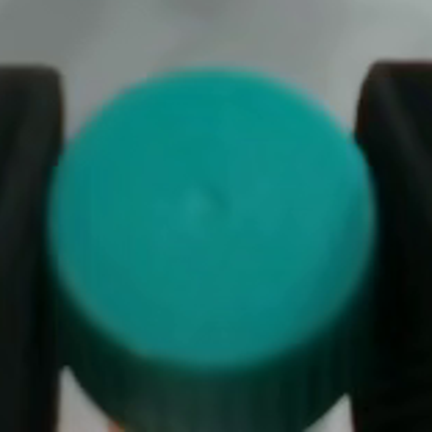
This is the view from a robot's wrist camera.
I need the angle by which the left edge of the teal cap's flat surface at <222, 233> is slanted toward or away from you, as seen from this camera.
2 degrees toward me.
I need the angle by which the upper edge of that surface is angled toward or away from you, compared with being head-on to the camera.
32 degrees away from me.
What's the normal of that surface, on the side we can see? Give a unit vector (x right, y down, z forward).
[0.02, -0.53, -0.85]
